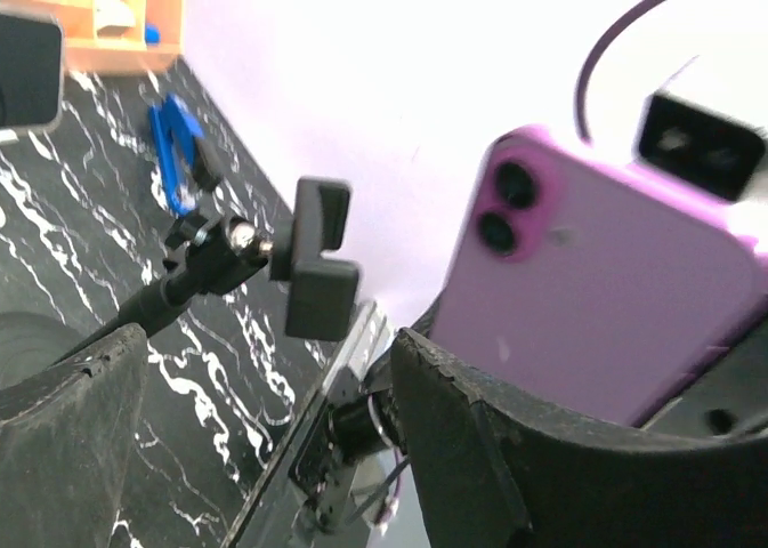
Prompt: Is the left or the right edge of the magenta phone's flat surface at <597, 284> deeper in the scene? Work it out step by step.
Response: Normal (right, down, forward): x=-0.67, y=0.44, z=-0.60
Result: Left.

